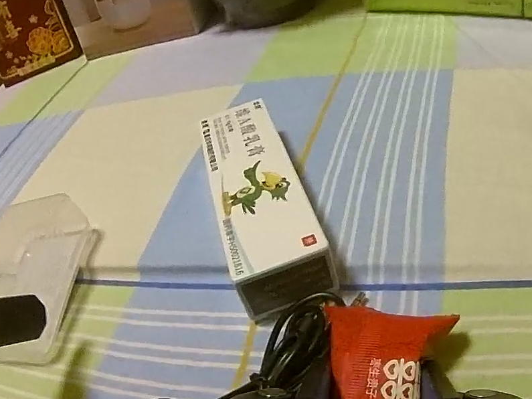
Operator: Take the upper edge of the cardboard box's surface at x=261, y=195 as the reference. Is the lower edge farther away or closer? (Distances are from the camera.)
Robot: Closer
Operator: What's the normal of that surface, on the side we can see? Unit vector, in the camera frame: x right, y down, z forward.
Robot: [-0.27, -0.73, -0.63]
